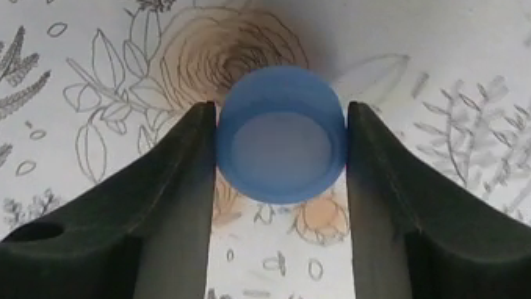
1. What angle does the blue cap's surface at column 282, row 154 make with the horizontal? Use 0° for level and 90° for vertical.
5°
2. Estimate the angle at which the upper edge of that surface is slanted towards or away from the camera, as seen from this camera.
33° towards
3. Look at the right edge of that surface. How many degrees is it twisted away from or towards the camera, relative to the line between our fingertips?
0°
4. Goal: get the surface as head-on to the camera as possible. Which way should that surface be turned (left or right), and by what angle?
Turn it 1° right
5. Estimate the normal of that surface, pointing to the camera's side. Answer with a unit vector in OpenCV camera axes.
x=-0.03, y=0.54, z=-0.84
